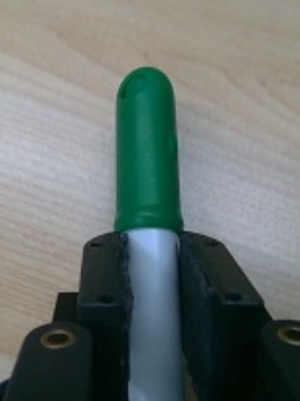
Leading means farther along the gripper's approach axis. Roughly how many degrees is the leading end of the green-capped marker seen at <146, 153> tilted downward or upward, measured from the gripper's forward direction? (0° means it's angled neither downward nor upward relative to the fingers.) Up by 61 deg.
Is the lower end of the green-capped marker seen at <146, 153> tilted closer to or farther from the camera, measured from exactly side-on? Closer.
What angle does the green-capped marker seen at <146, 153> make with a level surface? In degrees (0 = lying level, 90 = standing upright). 5 deg.
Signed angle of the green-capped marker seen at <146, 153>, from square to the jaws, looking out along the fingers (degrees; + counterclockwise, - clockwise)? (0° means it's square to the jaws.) 0
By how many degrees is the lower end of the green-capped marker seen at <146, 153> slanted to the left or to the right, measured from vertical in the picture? 0 deg.
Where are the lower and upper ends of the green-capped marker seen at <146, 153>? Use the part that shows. <147, 232> and <146, 67>
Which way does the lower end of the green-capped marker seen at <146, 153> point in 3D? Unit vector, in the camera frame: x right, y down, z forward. (0.01, 0.96, -0.27)
